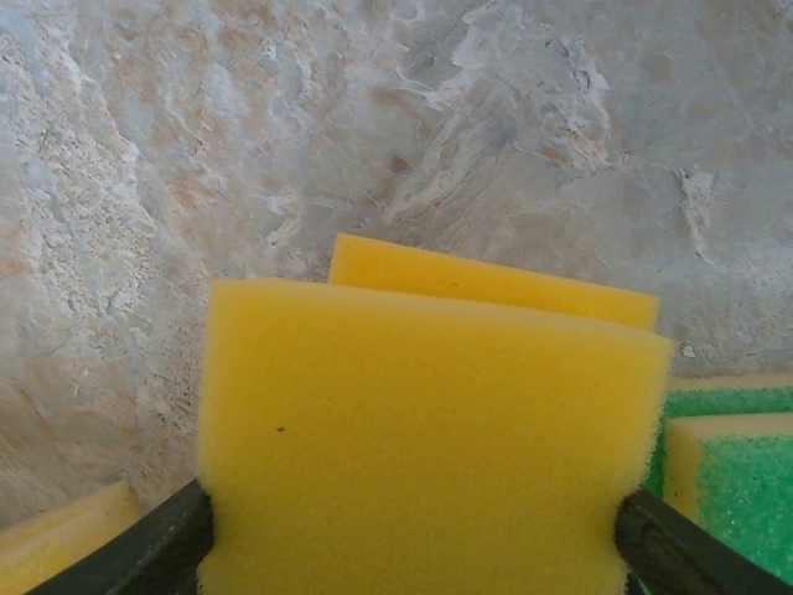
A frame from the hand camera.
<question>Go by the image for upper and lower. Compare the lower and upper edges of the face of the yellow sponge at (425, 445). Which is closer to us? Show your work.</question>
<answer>Normal (right, down, forward): [0.03, 0.12, -0.99]
Result: The upper edge</answer>
